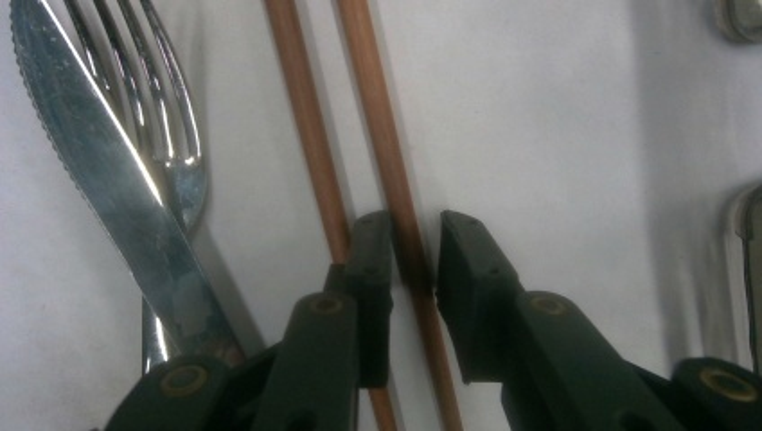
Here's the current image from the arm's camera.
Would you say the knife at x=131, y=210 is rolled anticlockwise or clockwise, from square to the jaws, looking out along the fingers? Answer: Anticlockwise.
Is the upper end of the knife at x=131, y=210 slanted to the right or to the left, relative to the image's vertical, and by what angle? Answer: To the left by 30°.
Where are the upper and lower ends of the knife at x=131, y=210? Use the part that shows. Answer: x=9, y=1 and x=224, y=371
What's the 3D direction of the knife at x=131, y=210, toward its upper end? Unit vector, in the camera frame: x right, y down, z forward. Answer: [-0.41, -0.90, -0.16]
